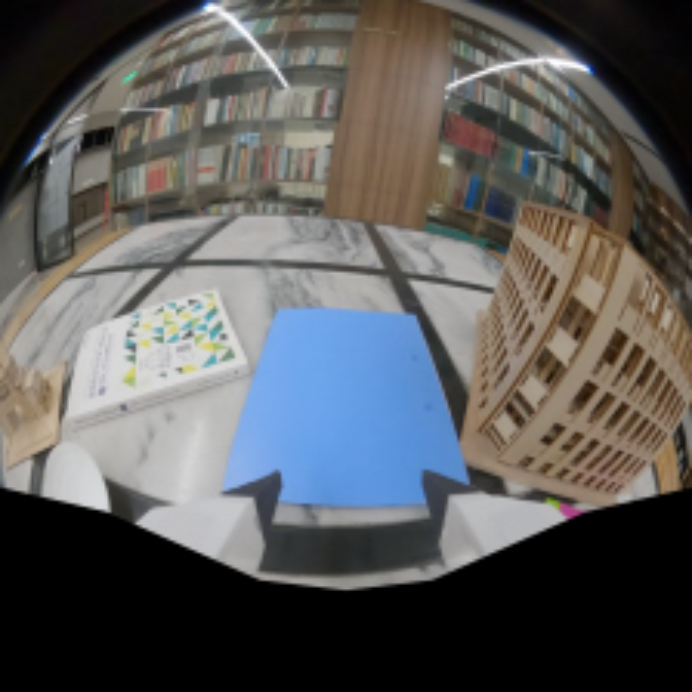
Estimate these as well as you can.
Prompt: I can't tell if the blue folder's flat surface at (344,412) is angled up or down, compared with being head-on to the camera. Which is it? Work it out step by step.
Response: Normal (right, down, forward): (0.12, -0.78, -0.61)
Result: Up.

